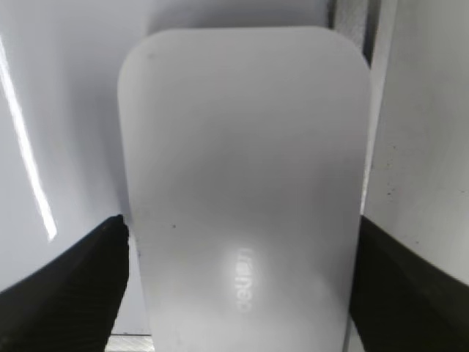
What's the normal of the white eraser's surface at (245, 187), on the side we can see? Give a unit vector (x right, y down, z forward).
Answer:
[-0.02, 0.38, -0.93]
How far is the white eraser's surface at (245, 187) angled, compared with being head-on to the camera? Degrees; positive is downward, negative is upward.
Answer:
24
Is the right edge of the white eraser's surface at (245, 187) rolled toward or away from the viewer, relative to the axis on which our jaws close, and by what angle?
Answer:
Toward the viewer by 3 deg
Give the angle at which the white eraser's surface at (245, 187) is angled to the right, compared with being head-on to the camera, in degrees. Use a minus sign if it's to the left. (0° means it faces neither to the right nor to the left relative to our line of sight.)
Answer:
0
